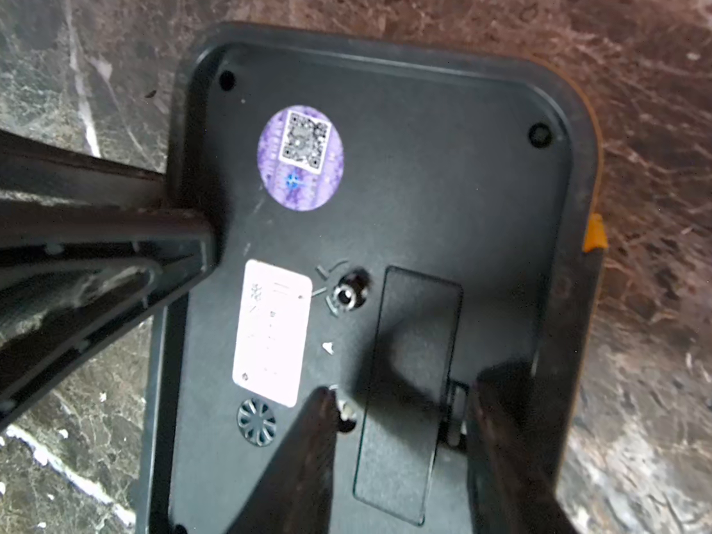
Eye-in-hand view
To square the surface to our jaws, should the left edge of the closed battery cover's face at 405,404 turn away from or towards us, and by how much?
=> turn it towards us by 17°
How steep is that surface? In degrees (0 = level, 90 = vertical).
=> 1°
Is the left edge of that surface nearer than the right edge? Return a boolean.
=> false
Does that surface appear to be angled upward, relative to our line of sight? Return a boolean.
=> false
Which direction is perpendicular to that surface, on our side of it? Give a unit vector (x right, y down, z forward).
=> (-0.38, 0.30, -0.88)
